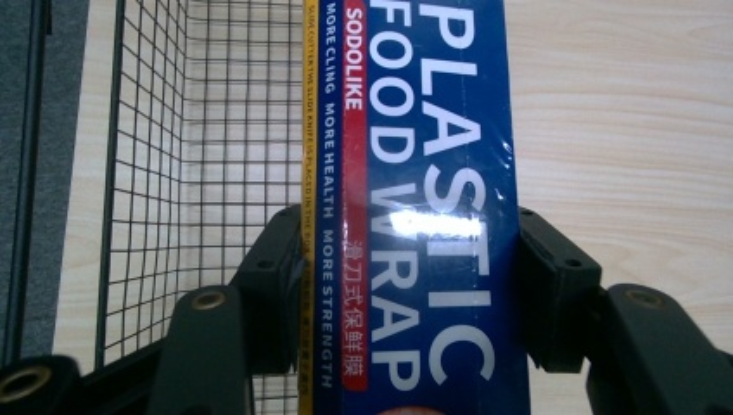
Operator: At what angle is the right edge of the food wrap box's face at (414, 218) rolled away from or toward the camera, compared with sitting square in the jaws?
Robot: 9 degrees away from the camera.
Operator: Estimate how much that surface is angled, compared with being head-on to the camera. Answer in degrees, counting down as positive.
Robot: -9
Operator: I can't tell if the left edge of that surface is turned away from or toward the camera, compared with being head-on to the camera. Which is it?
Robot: Toward the camera.
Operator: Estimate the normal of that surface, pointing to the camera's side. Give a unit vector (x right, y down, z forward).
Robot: [0.15, -0.19, -0.97]
